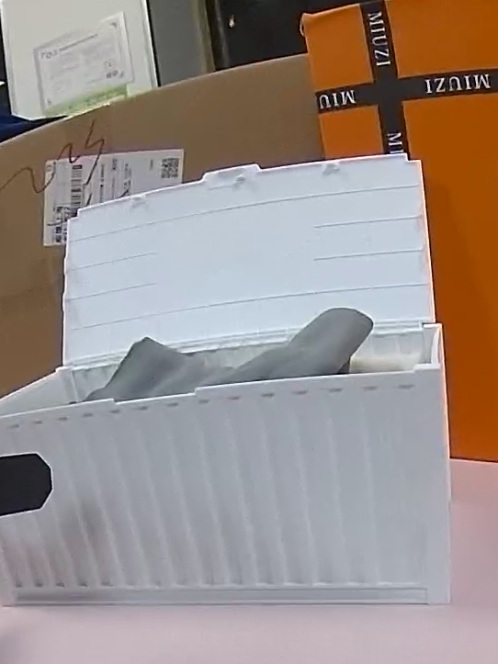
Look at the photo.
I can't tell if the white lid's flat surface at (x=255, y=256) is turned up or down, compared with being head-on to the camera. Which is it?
up
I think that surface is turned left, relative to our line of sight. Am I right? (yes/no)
yes
